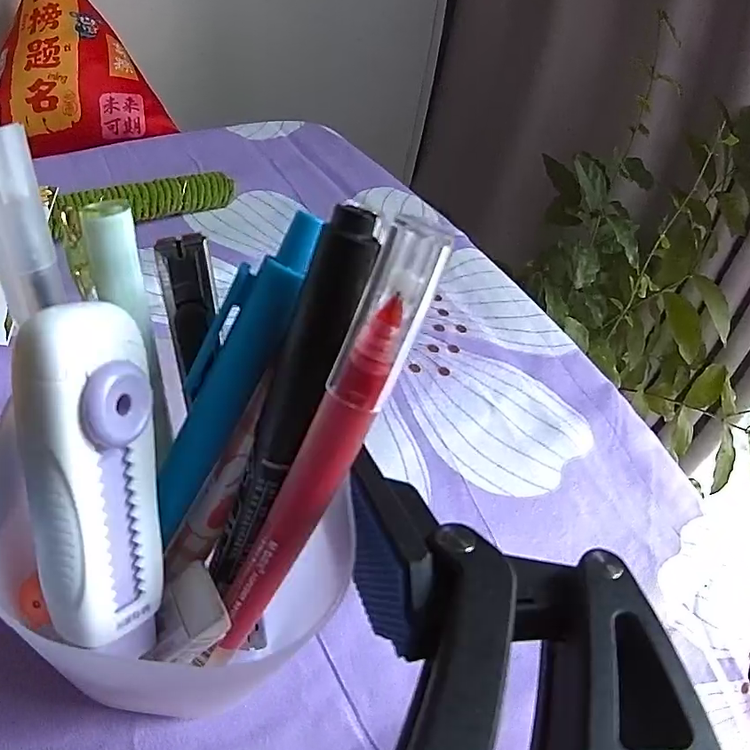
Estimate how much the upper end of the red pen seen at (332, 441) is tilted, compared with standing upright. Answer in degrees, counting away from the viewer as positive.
29
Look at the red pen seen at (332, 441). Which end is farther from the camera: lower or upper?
Lower.
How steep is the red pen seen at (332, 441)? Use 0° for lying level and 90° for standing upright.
61°.
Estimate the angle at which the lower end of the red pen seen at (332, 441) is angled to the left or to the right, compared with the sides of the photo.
Left by 26°.
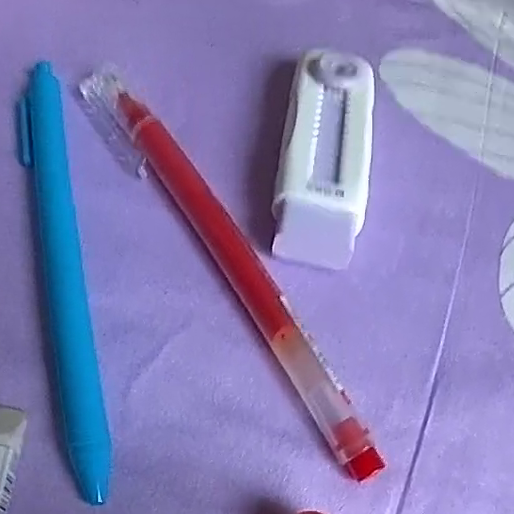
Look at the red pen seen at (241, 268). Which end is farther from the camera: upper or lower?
Upper.
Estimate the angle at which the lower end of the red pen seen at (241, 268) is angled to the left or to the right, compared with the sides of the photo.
Right by 35°.
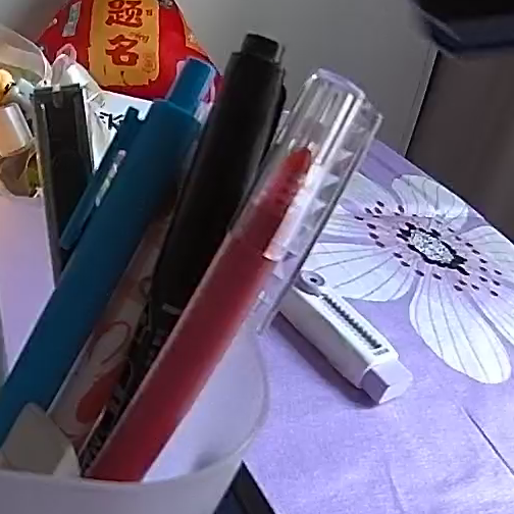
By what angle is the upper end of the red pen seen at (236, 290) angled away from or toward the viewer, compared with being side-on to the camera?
Away by 2°.
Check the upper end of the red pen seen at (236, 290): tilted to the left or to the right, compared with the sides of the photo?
Right.
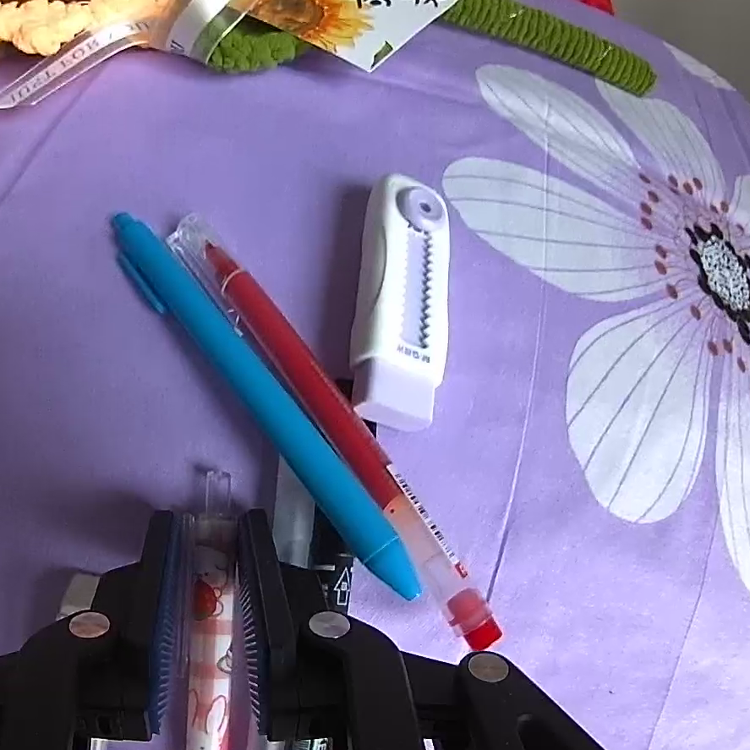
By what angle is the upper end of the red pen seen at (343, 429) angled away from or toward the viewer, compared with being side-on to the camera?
Away by 23°.
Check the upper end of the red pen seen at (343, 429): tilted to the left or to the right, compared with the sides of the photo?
Left.
